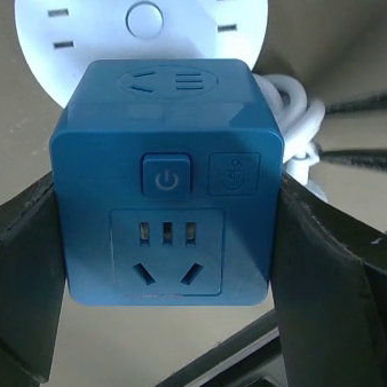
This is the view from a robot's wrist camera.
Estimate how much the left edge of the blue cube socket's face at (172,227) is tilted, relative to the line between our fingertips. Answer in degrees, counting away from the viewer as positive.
0
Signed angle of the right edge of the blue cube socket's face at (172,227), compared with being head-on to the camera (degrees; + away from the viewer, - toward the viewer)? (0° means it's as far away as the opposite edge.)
0
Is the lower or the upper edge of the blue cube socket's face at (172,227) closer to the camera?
Upper.
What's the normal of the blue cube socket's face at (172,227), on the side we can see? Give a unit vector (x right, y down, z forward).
[0.05, 0.51, -0.86]
